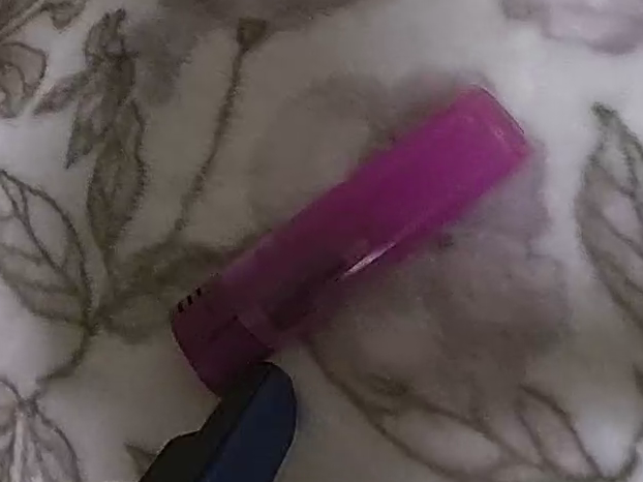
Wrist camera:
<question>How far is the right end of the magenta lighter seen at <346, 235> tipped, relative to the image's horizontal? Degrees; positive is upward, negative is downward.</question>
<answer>36</answer>
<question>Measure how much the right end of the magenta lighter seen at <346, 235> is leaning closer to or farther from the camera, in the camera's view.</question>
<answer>0 degrees.</answer>
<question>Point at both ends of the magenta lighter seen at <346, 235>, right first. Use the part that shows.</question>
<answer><512, 116> and <184, 357></answer>
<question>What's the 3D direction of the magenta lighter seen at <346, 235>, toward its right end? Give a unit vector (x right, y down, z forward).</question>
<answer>[0.81, -0.59, -0.03]</answer>
